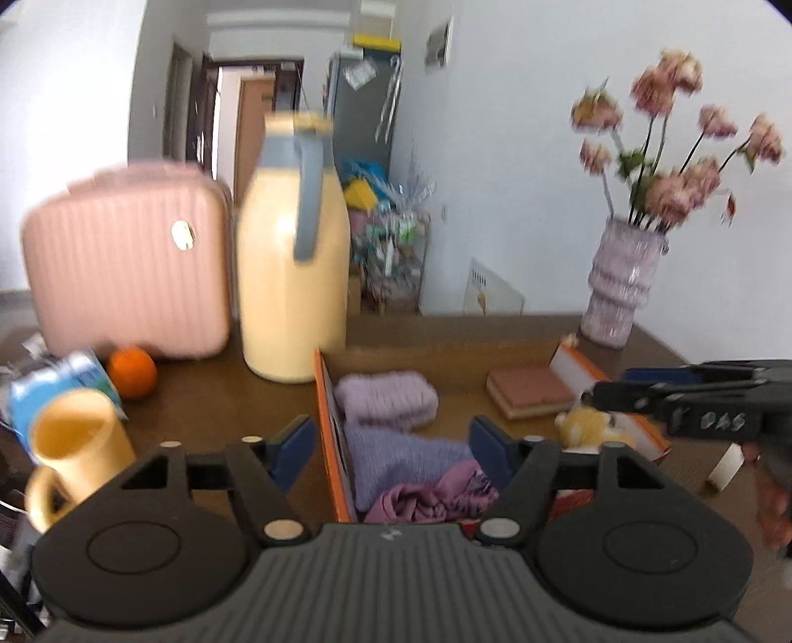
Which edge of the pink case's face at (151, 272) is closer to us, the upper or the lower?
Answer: The upper edge
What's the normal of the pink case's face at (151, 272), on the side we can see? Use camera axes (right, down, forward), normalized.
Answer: x=0.35, y=0.45, z=-0.82
